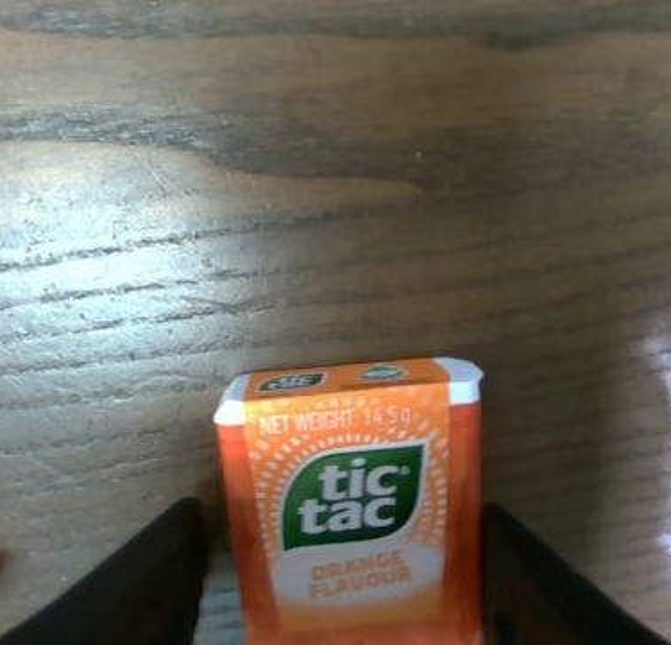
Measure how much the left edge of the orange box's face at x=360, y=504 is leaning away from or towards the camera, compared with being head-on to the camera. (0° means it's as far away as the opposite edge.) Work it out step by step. Normal (right, down, forward): x=0.08, y=0.16, z=-0.98
Result: 7° towards the camera.
